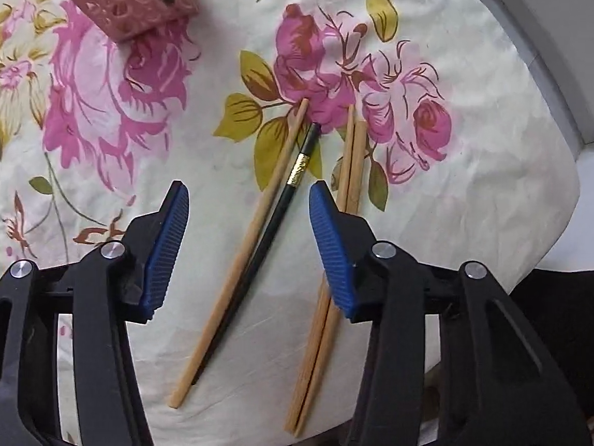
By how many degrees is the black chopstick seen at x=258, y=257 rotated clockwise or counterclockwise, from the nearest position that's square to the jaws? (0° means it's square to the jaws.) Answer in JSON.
{"direction": "CW", "degrees": 26}
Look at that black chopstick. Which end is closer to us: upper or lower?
Upper
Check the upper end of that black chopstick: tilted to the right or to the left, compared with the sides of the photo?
Right
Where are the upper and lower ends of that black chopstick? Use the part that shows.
x=317, y=123 and x=191, y=384
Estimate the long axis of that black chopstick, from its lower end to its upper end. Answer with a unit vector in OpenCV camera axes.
x=0.40, y=-0.91, z=-0.08
